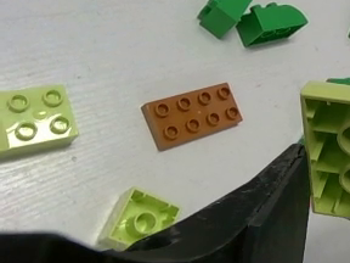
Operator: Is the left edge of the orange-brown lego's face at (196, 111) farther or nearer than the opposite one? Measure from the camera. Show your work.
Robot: Normal (right, down, forward): (0.37, -0.23, -0.90)
Result: nearer
